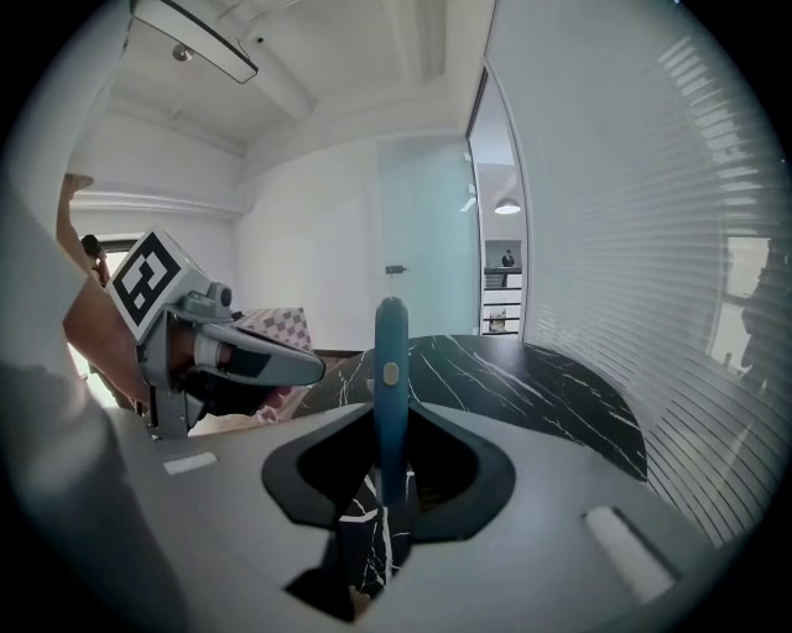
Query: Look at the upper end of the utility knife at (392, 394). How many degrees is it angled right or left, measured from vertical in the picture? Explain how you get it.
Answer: Ends: upper (392, 297); lower (392, 505)
Result: 0 degrees.
